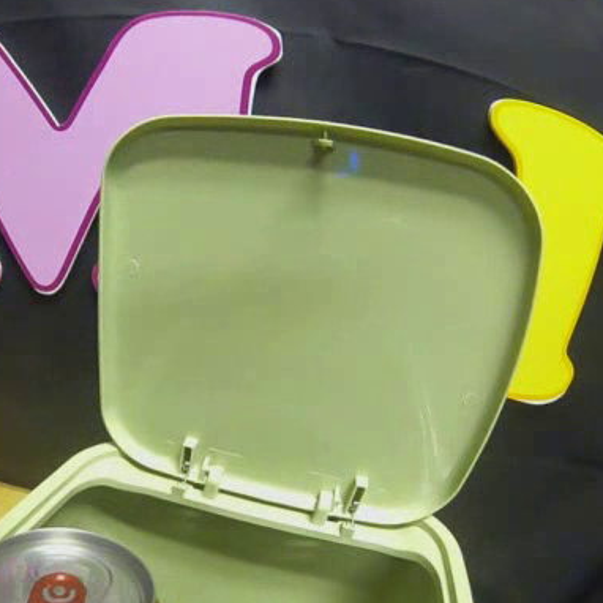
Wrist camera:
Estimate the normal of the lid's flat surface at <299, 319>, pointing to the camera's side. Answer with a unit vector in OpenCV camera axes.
[-0.12, 0.21, -0.97]
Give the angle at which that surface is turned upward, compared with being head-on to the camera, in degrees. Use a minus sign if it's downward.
-14
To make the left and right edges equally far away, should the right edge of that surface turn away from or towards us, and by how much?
Turn it 8 degrees away from us
